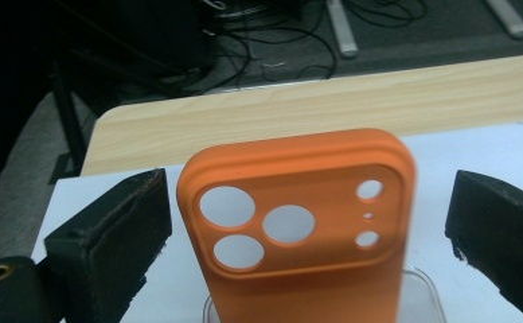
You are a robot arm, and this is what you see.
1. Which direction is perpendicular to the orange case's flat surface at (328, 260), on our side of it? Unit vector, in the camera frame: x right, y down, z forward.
(-0.01, 0.47, -0.88)
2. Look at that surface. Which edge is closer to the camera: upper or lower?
upper
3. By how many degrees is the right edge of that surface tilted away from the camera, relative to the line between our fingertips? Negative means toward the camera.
3
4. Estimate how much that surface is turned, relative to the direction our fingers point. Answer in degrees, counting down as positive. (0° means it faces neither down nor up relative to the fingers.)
10
